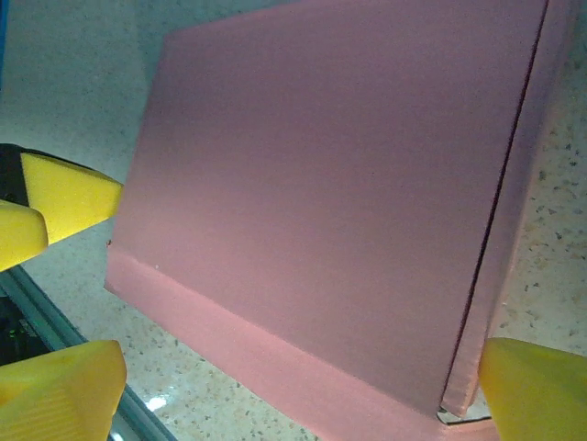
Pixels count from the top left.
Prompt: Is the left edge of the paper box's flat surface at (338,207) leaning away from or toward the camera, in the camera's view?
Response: away

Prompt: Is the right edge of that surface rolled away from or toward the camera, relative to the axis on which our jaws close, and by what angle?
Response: toward by 36°

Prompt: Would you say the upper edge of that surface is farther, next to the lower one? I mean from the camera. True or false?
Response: true

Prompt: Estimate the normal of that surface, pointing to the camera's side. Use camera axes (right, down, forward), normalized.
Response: [-0.60, -0.20, -0.77]

